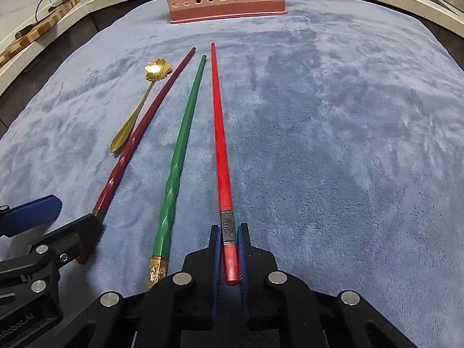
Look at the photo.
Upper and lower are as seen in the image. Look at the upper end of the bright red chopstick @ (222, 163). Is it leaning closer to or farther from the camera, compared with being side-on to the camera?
Farther
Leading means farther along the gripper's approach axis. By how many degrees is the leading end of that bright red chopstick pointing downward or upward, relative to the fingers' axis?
42 degrees up
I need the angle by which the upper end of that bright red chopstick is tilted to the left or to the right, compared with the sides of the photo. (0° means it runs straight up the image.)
5 degrees left
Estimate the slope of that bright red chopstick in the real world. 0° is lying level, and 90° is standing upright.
1 degree
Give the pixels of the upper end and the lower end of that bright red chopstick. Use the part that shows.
(212, 43) and (233, 284)
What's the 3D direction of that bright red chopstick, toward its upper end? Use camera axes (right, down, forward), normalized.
x=-0.09, y=-0.83, z=0.54
